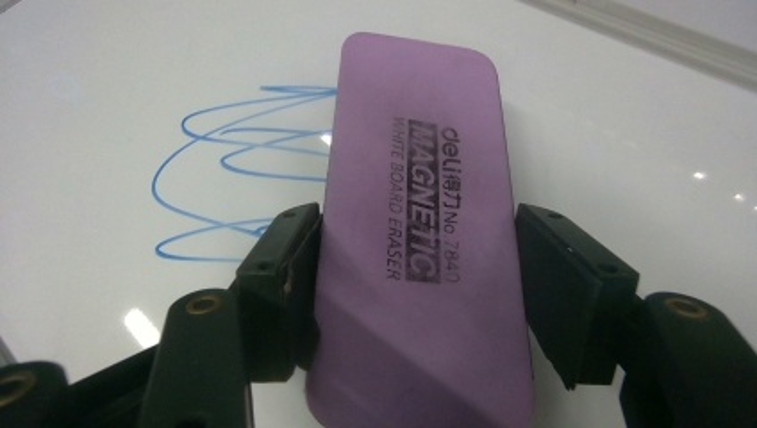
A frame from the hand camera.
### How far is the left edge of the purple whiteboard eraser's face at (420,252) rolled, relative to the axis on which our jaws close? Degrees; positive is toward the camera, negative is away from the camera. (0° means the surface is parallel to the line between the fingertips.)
4

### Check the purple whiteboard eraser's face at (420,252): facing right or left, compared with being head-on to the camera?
Right

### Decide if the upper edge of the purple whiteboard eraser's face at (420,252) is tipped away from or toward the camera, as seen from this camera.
Away

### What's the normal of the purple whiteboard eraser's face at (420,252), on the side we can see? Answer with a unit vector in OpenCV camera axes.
[0.09, -0.38, -0.92]

